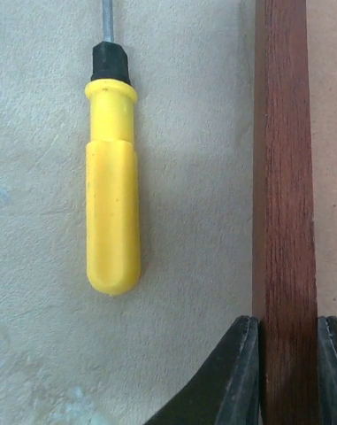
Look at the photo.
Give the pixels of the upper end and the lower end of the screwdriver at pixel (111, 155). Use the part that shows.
(110, 0) and (113, 294)
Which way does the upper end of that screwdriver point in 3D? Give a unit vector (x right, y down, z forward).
[-0.05, -0.96, 0.27]
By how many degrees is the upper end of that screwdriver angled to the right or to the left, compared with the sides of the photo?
Left by 1°
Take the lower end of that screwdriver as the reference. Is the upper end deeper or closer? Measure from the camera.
Deeper
